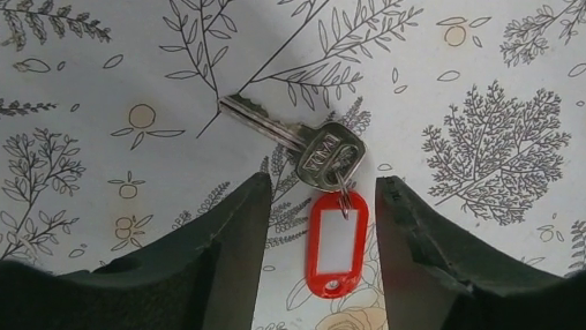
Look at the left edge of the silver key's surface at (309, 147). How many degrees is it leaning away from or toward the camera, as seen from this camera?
Toward by 8°.
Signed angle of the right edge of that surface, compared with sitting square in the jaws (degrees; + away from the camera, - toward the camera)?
9
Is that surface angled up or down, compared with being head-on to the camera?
Down.
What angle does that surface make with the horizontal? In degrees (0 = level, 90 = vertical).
1°.
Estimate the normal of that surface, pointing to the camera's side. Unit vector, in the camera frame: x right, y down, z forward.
(0.09, 0.40, -0.91)
